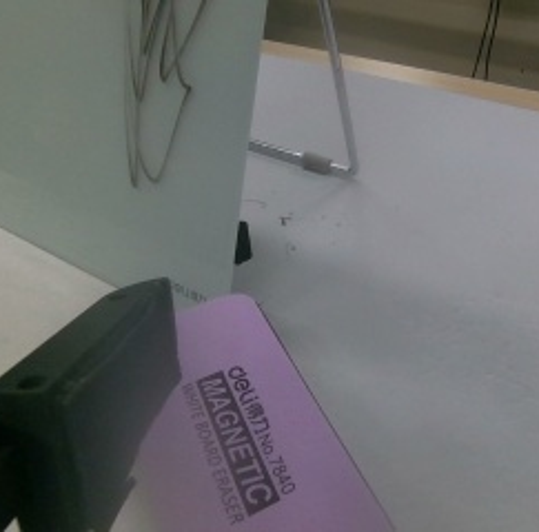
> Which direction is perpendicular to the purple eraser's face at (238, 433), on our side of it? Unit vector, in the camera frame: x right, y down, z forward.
x=-0.10, y=-0.75, z=-0.66
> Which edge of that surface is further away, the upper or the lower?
upper
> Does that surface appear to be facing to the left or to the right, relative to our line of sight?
left
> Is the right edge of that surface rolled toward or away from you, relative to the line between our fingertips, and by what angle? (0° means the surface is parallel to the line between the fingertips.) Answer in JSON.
{"direction": "none", "degrees": 0}
